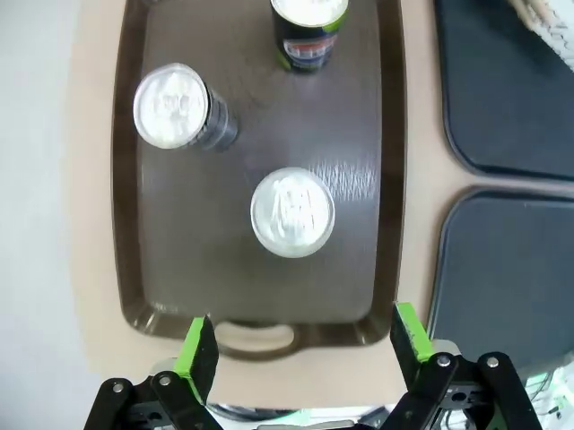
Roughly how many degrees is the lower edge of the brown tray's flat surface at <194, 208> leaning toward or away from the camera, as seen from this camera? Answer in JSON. {"direction": "away", "degrees": 7}
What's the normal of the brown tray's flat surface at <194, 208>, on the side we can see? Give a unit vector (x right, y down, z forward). x=-0.02, y=0.14, z=-0.99
